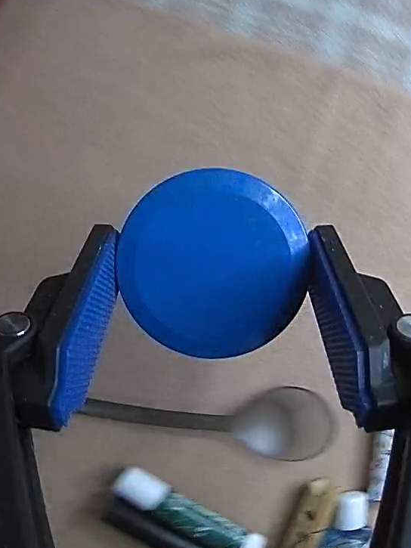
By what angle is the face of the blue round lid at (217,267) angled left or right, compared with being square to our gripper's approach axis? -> left by 3 degrees
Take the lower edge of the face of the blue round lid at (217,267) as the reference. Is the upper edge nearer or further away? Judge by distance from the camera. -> nearer
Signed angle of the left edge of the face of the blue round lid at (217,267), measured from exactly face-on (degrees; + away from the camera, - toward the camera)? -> 1
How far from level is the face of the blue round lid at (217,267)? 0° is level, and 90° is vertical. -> 12 degrees
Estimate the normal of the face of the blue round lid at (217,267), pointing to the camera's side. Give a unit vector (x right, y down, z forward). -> x=-0.05, y=0.18, z=-0.98
